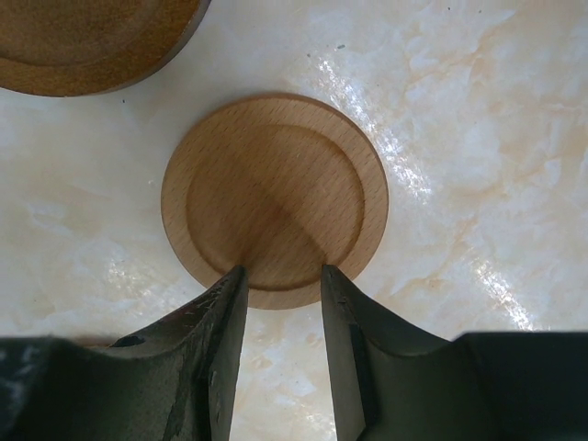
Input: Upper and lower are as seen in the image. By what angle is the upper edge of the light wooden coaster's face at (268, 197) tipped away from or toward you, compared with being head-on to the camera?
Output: 18 degrees toward
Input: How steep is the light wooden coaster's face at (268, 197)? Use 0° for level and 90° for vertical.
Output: 2 degrees
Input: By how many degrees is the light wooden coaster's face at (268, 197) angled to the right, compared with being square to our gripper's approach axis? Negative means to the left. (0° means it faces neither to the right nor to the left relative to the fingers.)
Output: 2
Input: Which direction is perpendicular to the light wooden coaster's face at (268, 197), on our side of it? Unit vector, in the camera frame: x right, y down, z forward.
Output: (0.04, 0.37, -0.93)
